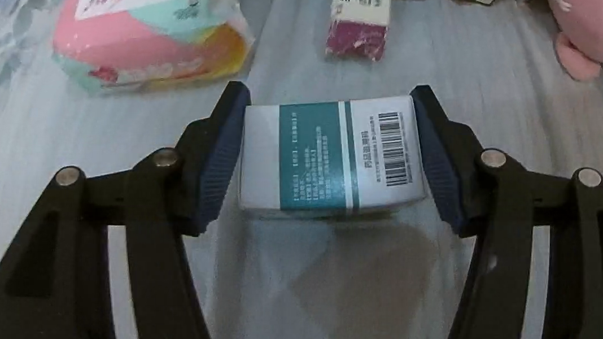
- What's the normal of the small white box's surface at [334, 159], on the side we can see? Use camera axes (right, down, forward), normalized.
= [-0.11, -0.14, -0.98]
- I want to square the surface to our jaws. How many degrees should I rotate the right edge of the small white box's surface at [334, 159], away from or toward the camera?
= turn it away from the camera by 3°
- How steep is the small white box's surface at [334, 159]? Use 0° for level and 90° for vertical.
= 6°
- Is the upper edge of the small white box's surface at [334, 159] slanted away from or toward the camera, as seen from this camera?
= away from the camera
